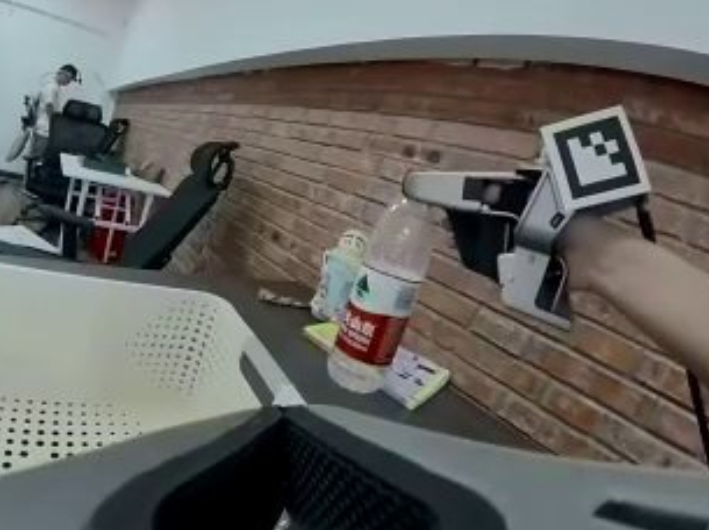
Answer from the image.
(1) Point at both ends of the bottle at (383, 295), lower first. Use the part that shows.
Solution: (348, 389) and (414, 201)
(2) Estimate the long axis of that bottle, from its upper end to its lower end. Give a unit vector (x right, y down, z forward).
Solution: x=-0.30, y=0.94, z=0.16
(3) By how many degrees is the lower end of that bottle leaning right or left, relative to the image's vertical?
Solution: 19° left
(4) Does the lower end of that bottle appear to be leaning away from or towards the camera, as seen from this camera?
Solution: away
